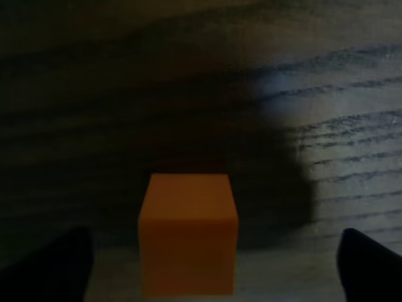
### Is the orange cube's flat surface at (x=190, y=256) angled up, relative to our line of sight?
nope

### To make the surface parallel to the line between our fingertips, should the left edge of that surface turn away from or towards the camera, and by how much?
turn it 6° away from the camera

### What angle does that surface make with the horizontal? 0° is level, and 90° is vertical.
6°

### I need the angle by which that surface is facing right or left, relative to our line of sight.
1° left

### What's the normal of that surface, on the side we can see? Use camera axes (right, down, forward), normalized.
(0.01, 0.28, -0.96)

